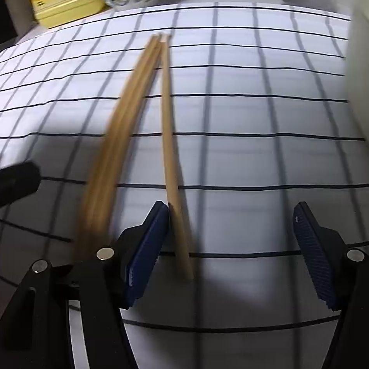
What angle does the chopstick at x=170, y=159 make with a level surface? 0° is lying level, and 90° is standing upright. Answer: 0 deg
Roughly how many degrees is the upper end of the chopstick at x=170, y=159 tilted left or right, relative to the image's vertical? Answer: Left by 5 deg
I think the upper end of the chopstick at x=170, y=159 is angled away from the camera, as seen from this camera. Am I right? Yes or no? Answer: Yes
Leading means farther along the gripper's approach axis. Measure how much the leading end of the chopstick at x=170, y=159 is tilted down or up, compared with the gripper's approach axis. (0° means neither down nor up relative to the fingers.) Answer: Up by 40 deg
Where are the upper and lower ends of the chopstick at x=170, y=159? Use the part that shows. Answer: x=165, y=37 and x=186, y=280
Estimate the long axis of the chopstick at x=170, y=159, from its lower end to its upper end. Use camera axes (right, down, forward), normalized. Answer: [-0.11, -0.87, 0.48]
